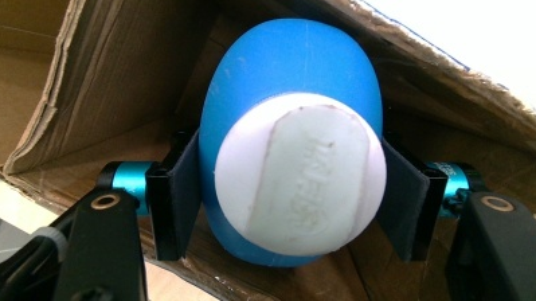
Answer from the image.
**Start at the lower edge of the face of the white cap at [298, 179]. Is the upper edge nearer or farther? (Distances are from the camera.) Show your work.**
Normal (right, down, forward): (-0.01, 0.28, -0.96)
Result: Nearer.

